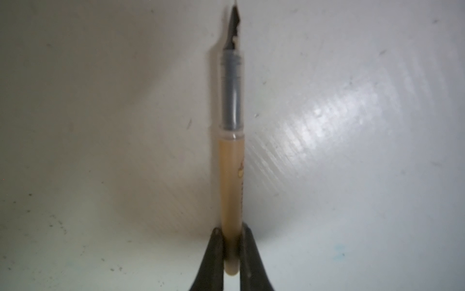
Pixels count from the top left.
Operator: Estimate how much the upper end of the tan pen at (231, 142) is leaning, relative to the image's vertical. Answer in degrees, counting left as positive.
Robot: 0
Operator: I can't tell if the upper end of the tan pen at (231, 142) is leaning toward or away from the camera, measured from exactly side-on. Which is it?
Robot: toward
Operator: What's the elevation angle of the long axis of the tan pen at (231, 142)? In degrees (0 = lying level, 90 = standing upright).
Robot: 4°
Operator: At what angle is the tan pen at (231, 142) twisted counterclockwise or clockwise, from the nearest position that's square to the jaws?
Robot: 0°
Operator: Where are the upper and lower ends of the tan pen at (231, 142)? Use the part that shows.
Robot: (231, 5) and (232, 275)
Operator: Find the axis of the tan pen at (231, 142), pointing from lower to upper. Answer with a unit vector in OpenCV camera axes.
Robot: [0.00, -0.96, -0.29]
